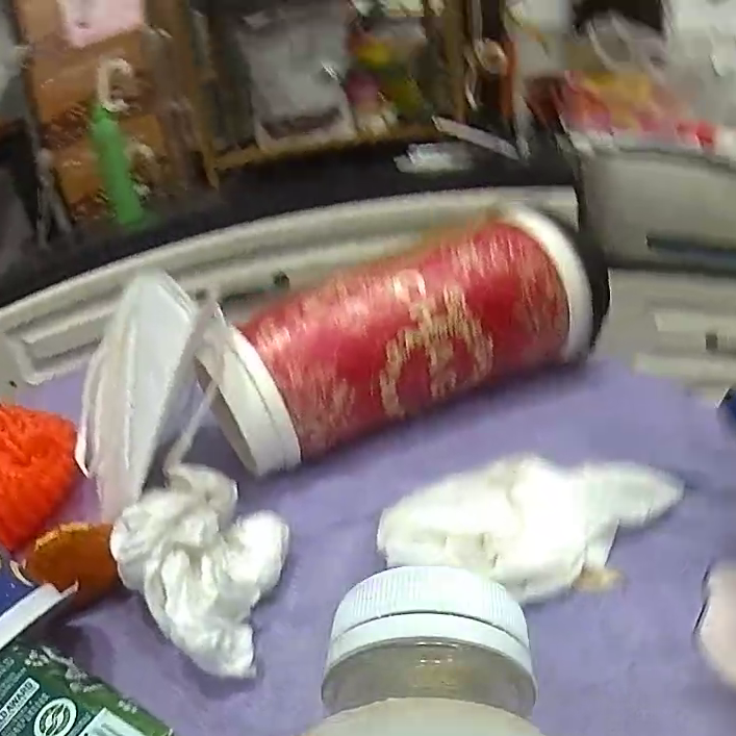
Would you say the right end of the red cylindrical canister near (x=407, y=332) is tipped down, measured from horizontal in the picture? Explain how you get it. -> Ends: right (x=600, y=262); left (x=222, y=426)
Result: Nope.
